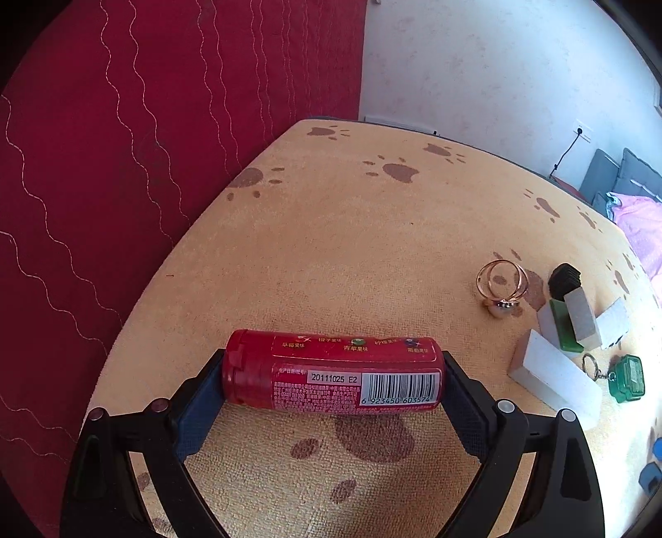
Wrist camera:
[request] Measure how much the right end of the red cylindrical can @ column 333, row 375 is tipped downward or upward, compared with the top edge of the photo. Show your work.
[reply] Ends: right column 444, row 375; left column 222, row 363
Result: down by 3°
